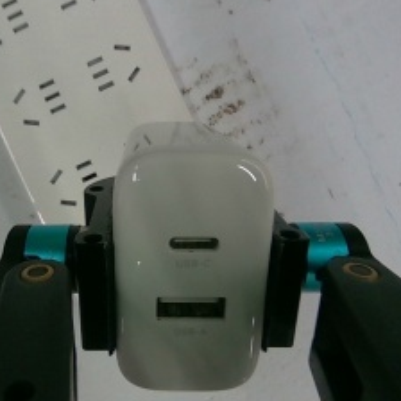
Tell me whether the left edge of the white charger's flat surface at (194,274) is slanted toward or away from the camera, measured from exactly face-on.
Toward the camera
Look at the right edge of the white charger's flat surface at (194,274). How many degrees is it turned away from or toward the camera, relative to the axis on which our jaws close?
Toward the camera by 1°
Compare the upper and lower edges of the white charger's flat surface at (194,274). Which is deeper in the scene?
The lower edge
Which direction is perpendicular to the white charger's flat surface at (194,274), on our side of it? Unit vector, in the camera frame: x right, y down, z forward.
[0.16, 0.28, -0.95]
